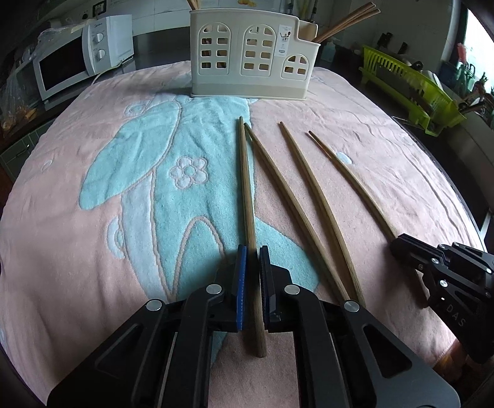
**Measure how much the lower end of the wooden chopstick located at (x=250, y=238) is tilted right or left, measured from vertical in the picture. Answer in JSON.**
{"direction": "right", "degrees": 5}

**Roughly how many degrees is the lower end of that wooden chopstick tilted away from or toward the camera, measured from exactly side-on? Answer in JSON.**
{"direction": "toward", "degrees": 37}

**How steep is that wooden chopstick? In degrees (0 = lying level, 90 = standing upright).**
1°

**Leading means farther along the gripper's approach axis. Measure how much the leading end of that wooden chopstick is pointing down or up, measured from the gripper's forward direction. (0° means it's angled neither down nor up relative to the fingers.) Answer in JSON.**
{"direction": "up", "degrees": 40}

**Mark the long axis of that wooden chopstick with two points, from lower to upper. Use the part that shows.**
(x=260, y=357) and (x=241, y=116)

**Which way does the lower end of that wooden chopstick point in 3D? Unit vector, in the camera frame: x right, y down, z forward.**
x=0.06, y=0.83, z=-0.56

